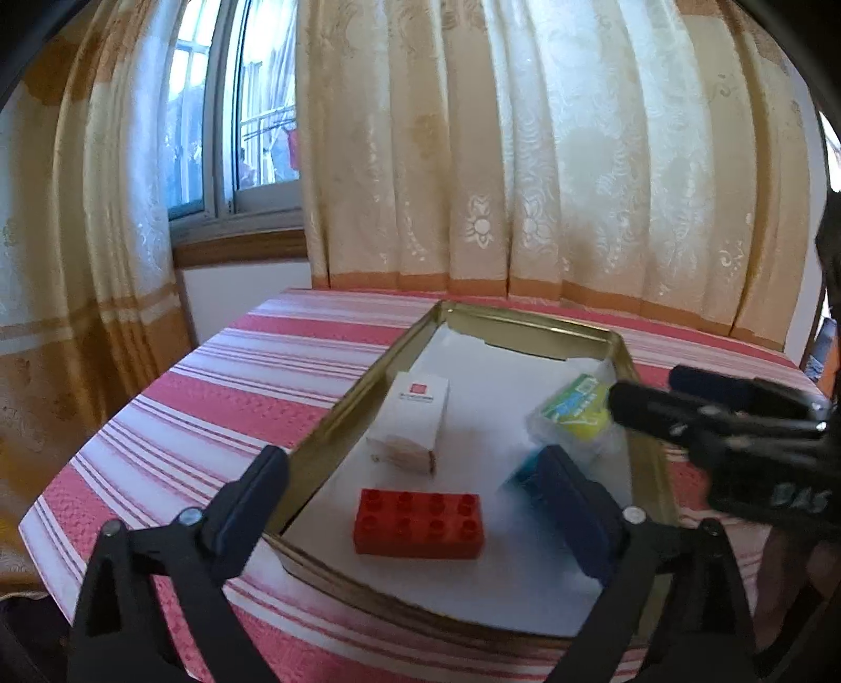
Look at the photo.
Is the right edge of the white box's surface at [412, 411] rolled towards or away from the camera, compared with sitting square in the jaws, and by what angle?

1° away

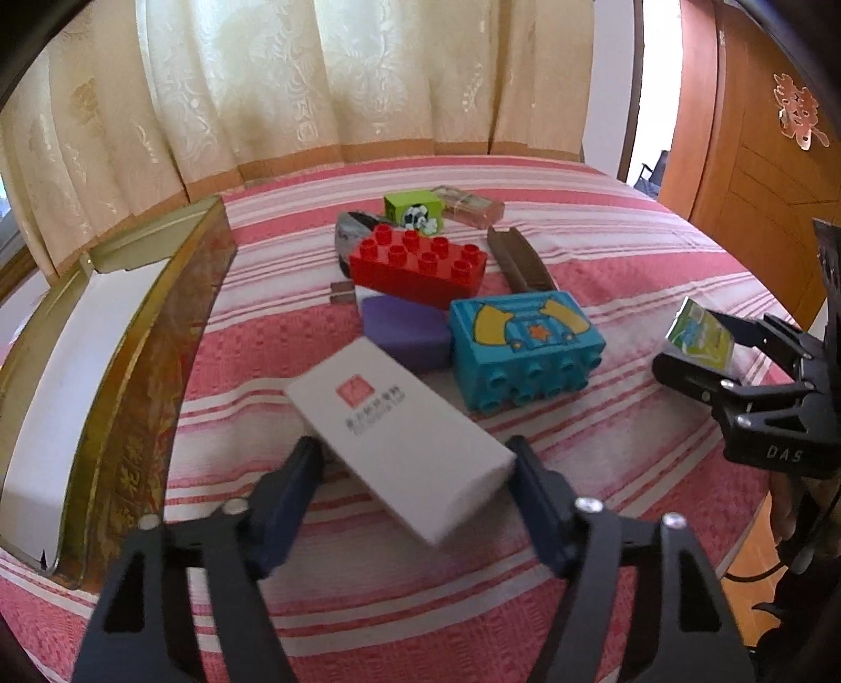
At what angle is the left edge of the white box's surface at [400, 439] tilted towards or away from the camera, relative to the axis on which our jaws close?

1° away

